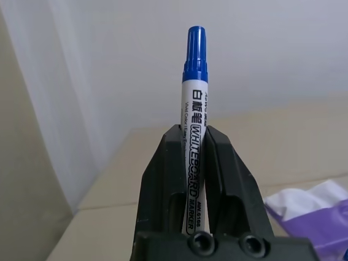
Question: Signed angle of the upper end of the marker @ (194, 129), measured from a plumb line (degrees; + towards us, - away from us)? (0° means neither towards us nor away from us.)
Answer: -30

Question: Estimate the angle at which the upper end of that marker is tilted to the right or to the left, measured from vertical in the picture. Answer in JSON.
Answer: {"direction": "none", "degrees": 0}

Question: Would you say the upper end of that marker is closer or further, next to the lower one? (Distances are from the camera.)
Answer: Further

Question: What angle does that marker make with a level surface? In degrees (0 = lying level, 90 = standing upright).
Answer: 58 degrees

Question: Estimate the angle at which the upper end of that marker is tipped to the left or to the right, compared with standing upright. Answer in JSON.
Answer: {"direction": "right", "degrees": 13}

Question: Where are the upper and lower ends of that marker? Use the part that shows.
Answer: (195, 26) and (194, 234)

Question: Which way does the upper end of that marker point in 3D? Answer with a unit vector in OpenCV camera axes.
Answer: (0.02, -0.99, 0.15)

